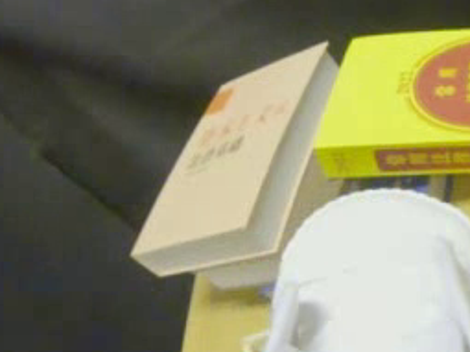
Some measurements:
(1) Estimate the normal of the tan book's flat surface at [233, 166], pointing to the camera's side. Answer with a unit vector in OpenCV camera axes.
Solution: x=-0.65, y=-0.62, z=-0.45
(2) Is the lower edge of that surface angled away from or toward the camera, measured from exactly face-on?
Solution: Toward
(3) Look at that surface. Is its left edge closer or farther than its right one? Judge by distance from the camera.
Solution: Farther
